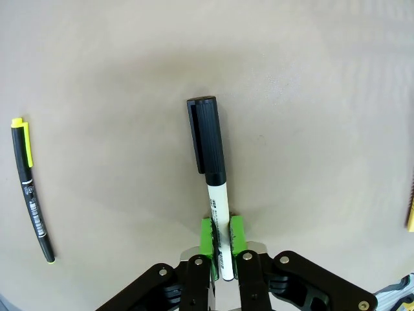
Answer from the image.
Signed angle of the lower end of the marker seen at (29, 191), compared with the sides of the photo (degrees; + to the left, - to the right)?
-13

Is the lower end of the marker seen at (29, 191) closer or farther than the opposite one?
farther

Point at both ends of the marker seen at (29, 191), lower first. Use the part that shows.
(52, 263) and (17, 118)

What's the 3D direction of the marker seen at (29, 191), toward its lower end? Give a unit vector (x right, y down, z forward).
[-0.11, 0.93, 0.35]

